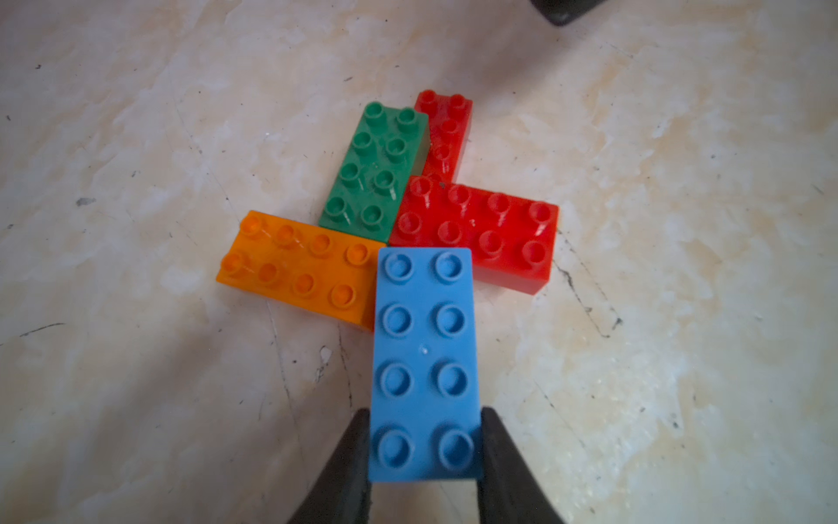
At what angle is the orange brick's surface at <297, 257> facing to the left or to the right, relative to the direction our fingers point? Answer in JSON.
{"direction": "left", "degrees": 6}
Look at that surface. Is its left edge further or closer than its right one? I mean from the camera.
further
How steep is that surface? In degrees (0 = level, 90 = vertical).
2°
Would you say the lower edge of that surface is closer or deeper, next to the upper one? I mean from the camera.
closer
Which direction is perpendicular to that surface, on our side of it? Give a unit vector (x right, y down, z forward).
(-0.09, -0.30, -0.95)
